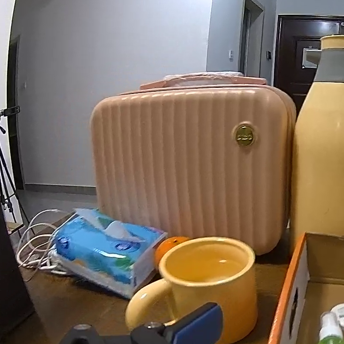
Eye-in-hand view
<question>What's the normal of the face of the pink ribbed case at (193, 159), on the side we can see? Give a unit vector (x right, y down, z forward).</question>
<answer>(-0.45, 0.24, -0.86)</answer>
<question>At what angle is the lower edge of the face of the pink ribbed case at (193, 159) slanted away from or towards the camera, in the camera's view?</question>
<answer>13 degrees away</answer>
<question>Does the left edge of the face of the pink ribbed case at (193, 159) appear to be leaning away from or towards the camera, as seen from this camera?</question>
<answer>Away</answer>
